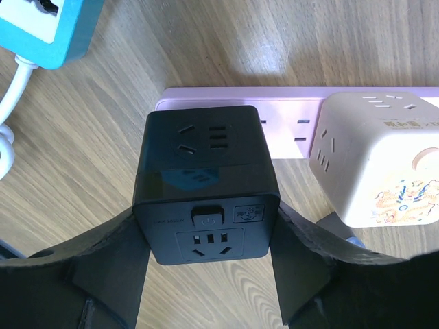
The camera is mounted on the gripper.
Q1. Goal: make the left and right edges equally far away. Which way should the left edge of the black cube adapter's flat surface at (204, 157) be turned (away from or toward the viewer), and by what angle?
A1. Turn it toward the viewer by 6°

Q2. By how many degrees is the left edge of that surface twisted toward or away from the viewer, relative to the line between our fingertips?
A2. Away from the viewer by 1°

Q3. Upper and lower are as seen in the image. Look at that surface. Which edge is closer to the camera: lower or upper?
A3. The lower edge

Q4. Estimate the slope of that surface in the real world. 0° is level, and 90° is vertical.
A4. 75°

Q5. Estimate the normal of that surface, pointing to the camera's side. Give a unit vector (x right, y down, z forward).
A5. x=-0.03, y=-0.65, z=-0.75

